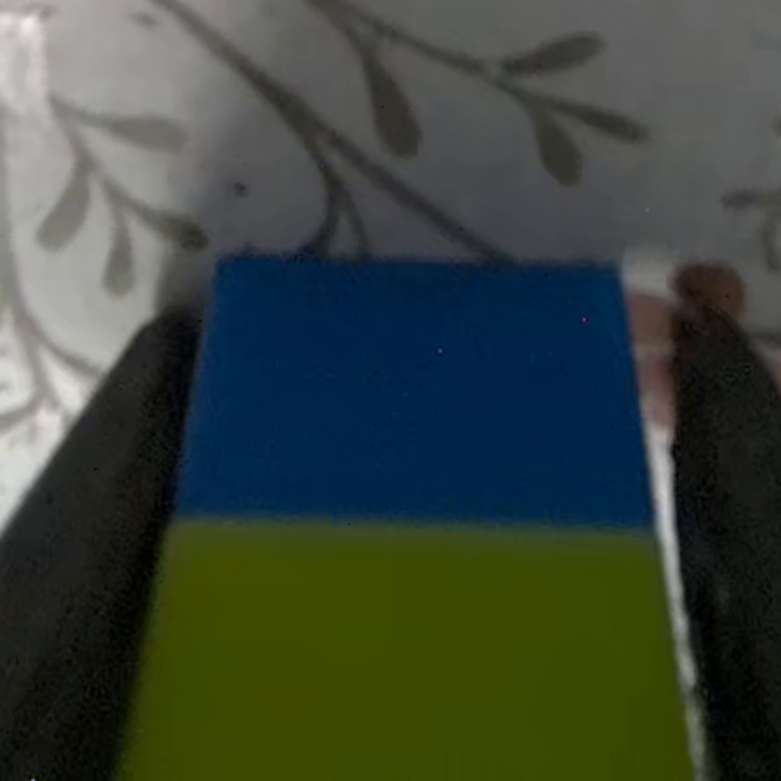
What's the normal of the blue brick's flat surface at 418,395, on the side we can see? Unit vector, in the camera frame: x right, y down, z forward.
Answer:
[0.01, -0.52, -0.85]
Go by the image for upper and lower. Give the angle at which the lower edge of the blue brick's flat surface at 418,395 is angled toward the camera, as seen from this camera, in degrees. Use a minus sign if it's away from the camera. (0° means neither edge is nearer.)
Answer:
31
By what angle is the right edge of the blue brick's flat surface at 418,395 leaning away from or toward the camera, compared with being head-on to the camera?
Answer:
Away by 2 degrees
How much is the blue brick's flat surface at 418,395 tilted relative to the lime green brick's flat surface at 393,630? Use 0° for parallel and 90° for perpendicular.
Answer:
3 degrees
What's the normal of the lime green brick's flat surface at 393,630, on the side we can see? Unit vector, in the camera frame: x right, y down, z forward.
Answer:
[-0.01, -0.48, -0.88]
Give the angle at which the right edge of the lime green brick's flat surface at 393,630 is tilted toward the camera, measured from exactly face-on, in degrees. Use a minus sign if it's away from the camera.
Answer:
0
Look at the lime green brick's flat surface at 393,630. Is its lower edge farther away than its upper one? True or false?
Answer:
False
